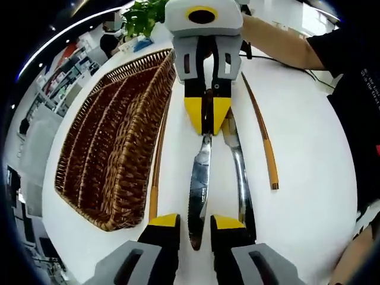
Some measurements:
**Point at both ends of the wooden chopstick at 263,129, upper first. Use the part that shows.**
241,72 and 274,190

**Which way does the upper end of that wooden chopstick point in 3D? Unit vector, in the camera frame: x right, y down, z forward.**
(0.05, -0.87, 0.49)

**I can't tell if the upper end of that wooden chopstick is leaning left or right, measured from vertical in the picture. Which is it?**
Left.

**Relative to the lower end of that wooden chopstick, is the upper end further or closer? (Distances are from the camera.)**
Further.

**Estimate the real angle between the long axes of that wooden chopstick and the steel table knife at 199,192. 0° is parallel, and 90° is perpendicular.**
5 degrees.

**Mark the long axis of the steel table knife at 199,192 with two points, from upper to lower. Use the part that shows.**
205,134 and 192,249

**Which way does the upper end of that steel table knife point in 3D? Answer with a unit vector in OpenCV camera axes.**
(0.13, -0.84, 0.52)

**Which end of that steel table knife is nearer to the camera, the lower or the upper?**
The lower end.

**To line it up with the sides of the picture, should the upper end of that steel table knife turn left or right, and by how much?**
Turn it left by 6 degrees.

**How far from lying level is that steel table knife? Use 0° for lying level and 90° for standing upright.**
5 degrees.

